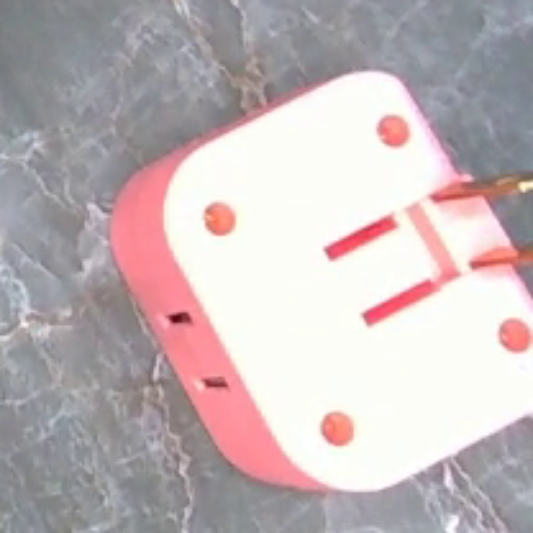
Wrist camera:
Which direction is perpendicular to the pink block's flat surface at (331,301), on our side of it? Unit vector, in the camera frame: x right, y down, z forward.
x=0.61, y=-0.13, z=-0.78
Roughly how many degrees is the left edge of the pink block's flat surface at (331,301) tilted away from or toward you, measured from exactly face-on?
40 deg toward.
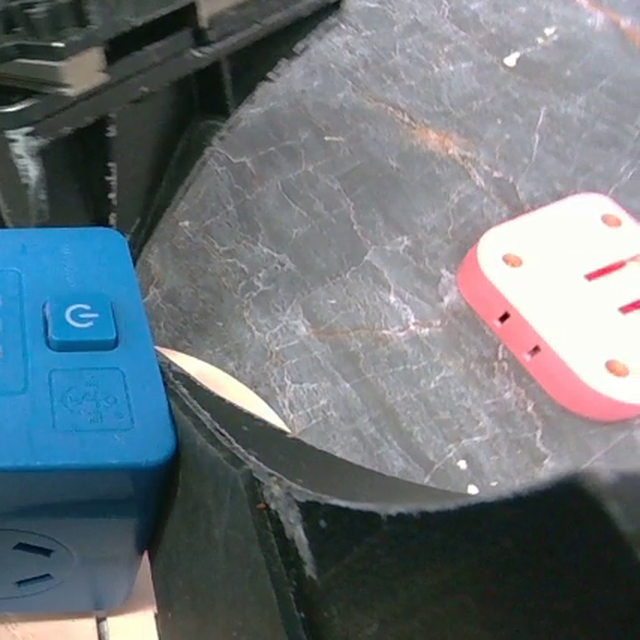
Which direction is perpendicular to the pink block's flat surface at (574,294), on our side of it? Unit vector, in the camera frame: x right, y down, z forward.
x=0.26, y=-0.45, z=-0.85
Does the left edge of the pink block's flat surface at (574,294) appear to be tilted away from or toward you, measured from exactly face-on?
Toward.
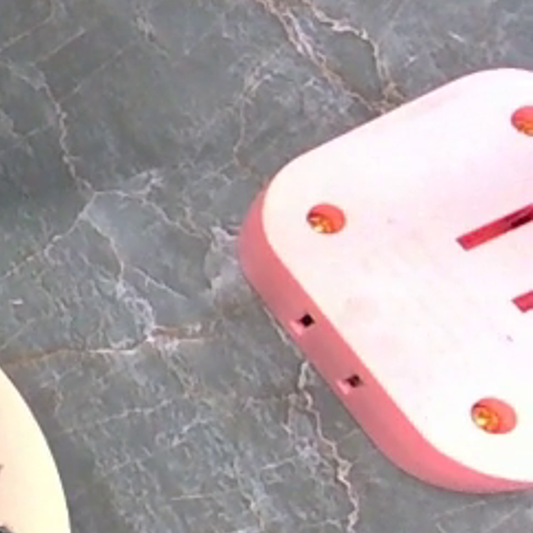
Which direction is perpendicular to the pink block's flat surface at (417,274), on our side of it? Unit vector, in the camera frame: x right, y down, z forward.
x=0.27, y=-0.33, z=-0.90
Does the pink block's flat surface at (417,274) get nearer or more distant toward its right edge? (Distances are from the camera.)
More distant.
